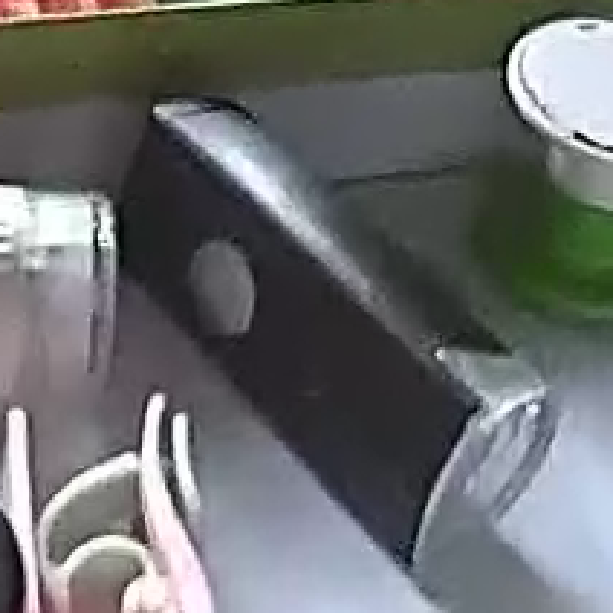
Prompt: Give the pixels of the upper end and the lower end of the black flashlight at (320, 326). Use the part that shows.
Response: (137, 123) and (502, 530)

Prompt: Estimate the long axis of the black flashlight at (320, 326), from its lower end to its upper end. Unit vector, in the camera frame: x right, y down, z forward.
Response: x=-0.59, y=-0.66, z=0.46

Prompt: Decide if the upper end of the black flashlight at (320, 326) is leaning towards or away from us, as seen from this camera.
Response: Away

